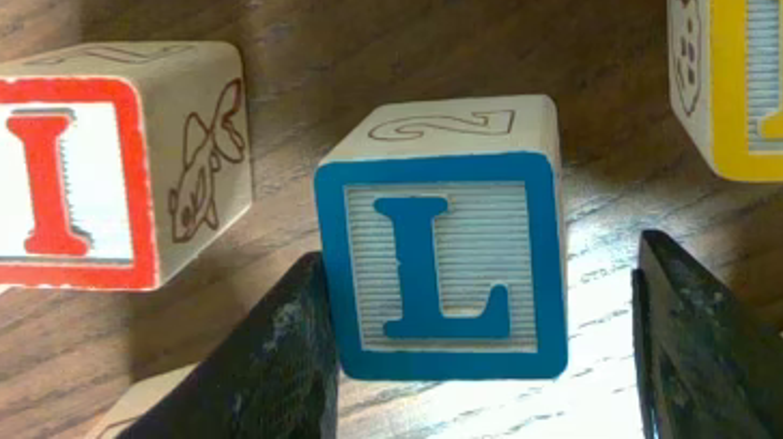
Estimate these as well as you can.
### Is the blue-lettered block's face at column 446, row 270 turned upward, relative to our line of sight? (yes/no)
no

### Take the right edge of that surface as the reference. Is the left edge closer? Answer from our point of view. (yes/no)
no

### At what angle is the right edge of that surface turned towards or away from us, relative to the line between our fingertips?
towards by 8 deg

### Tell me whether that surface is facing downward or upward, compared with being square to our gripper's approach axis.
up

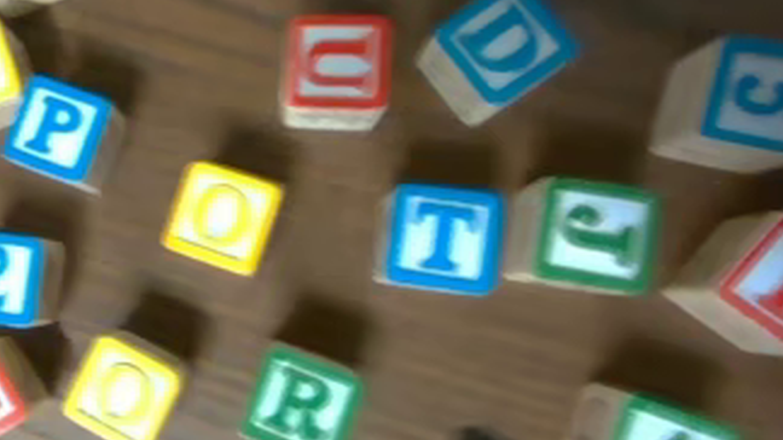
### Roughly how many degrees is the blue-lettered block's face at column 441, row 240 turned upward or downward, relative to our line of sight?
up by 3 deg

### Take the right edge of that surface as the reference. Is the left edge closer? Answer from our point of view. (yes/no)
yes

